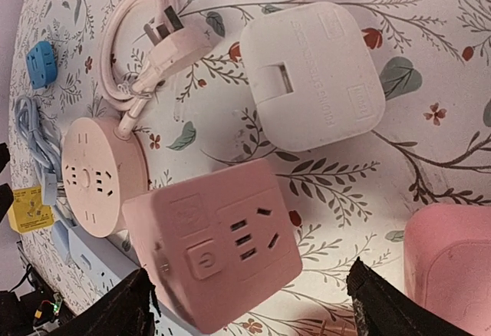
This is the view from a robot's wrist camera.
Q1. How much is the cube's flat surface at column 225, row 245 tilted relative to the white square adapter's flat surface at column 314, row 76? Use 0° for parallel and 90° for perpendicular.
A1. 48°

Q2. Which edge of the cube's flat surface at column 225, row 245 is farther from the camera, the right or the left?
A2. the right edge

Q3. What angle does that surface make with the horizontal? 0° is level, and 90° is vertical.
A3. 66°

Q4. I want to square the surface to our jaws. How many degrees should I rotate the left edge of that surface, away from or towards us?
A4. turn it away from us by 37°

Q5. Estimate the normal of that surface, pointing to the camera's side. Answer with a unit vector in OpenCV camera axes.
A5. x=0.59, y=-0.19, z=-0.79

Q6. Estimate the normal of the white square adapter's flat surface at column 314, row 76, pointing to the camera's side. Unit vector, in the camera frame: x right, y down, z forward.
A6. x=-0.16, y=0.07, z=-0.99

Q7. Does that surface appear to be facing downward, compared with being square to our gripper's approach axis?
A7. no

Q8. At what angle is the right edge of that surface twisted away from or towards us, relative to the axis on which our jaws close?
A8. towards us by 8°

